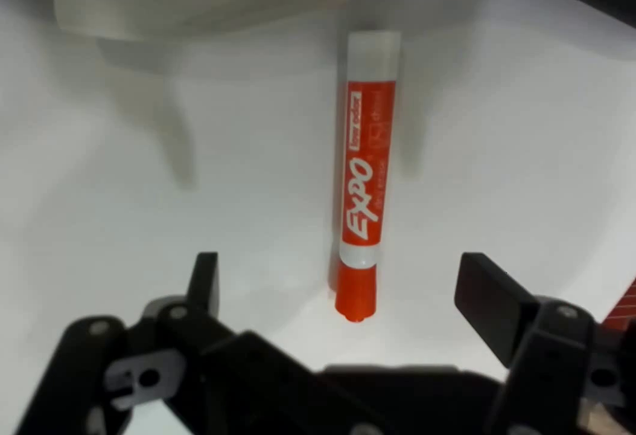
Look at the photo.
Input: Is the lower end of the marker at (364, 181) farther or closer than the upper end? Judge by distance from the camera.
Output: farther
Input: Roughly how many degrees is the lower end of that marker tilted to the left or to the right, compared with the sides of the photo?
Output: 5 degrees to the left
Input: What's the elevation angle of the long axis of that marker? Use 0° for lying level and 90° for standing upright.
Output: 0 degrees
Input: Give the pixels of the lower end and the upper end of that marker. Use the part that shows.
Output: (352, 321) and (377, 30)
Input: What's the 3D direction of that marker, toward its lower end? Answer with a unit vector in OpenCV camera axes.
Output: [-0.04, 0.92, 0.39]
